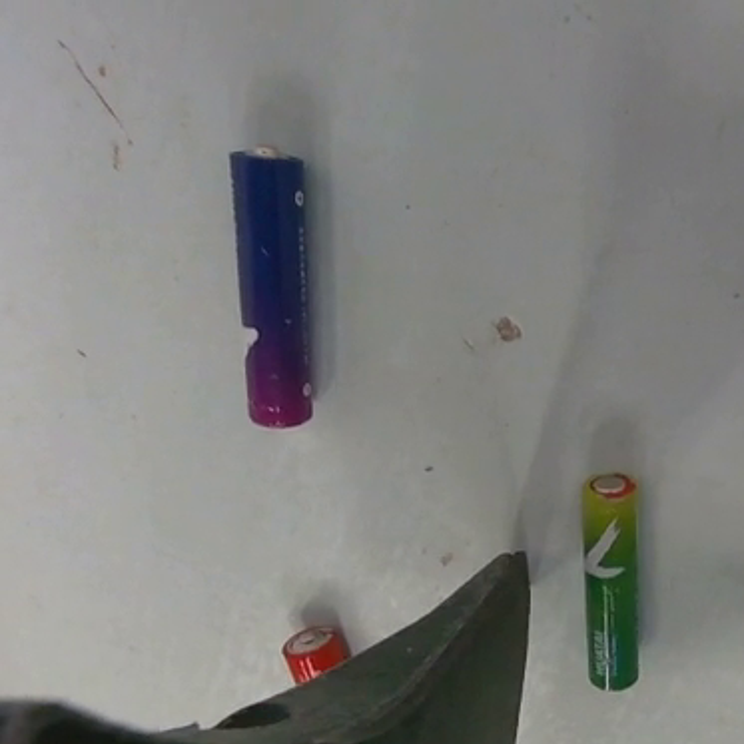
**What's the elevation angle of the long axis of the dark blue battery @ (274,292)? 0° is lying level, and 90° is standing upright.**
1°.

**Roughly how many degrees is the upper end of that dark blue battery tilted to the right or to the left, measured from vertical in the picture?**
3° left.

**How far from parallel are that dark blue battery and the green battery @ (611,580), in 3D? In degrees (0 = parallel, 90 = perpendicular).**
7°.

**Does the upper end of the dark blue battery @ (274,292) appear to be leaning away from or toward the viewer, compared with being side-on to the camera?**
Toward.

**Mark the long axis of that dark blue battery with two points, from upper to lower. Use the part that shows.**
(266,148) and (282,427)

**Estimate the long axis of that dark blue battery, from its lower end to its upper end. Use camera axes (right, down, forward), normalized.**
x=0.01, y=-0.95, z=-0.30

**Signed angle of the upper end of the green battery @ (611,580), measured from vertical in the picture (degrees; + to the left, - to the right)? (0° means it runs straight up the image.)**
0

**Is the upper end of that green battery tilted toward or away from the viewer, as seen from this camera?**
Toward.

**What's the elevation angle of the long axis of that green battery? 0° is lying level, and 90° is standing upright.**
0°.

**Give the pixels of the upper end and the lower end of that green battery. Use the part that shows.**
(610,473) and (612,689)

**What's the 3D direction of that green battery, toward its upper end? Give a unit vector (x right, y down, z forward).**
x=-0.11, y=-0.96, z=-0.28

